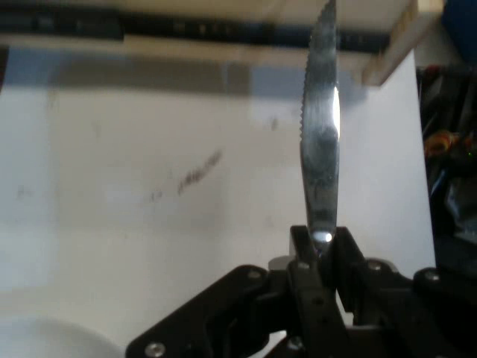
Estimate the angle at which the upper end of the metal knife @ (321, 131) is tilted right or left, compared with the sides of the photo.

Right by 1°.

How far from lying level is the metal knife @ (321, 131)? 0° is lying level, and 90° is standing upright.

21°.

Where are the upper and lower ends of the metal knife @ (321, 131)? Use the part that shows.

(324, 0) and (319, 253)

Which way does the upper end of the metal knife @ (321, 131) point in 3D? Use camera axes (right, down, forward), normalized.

[0.01, -1.00, -0.07]

